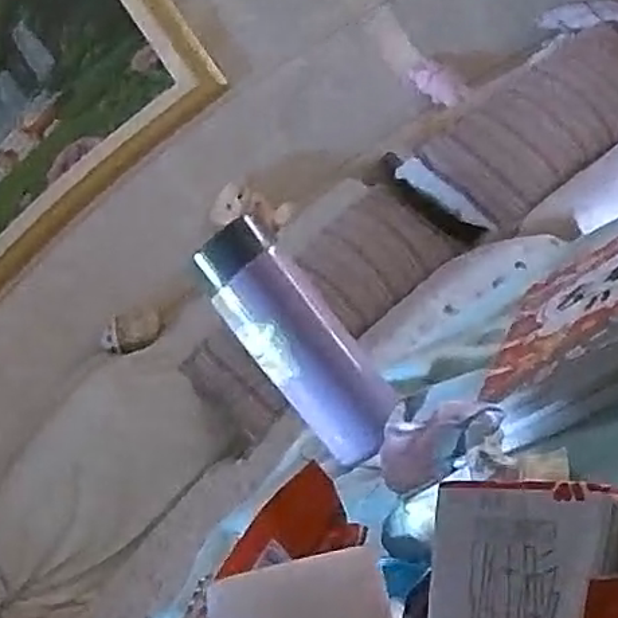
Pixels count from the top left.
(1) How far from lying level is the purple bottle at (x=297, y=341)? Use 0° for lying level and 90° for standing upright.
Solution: 86°
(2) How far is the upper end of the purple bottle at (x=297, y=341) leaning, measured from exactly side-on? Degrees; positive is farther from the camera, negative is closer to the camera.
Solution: -1
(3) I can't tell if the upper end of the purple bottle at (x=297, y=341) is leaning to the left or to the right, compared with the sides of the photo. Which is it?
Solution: Left
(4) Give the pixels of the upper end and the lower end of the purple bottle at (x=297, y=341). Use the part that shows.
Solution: (x=218, y=231) and (x=380, y=449)
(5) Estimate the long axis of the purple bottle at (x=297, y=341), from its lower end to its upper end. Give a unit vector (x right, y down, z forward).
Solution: x=-0.61, y=-0.79, z=0.01
